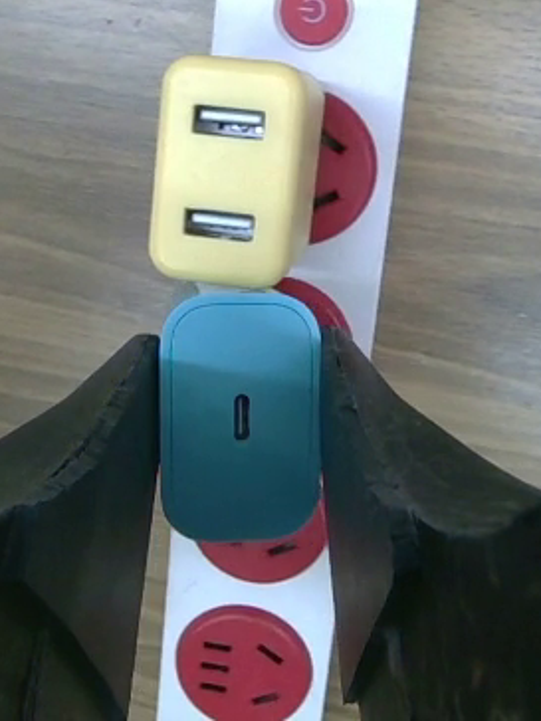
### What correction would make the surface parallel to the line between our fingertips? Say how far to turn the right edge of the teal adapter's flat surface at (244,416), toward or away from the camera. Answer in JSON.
{"turn": "toward", "degrees": 1}

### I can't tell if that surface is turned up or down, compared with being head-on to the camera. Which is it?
down

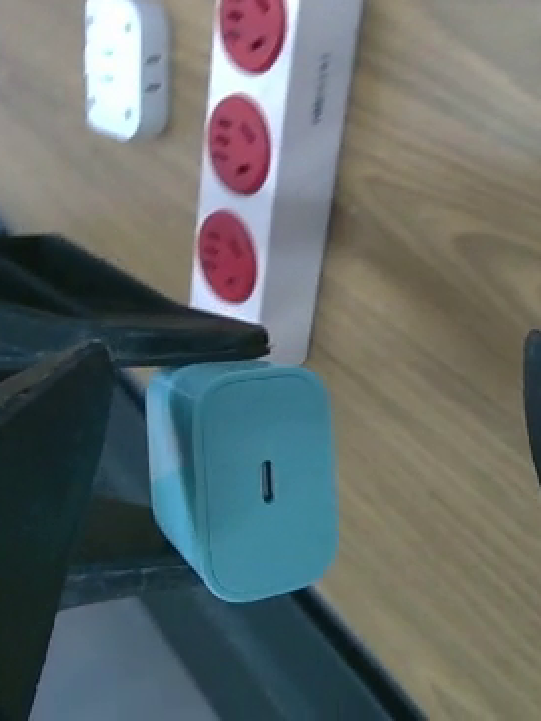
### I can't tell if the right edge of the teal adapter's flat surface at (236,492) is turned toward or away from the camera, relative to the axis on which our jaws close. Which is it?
away

